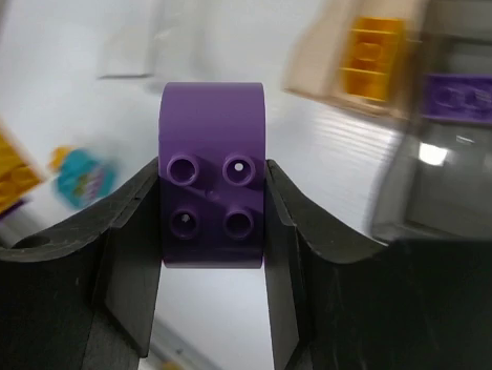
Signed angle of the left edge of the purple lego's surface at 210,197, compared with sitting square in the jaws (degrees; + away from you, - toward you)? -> 2
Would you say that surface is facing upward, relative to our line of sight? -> no
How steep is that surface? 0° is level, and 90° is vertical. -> 35°
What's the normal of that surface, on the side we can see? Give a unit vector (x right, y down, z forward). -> (-0.01, 0.24, -0.97)
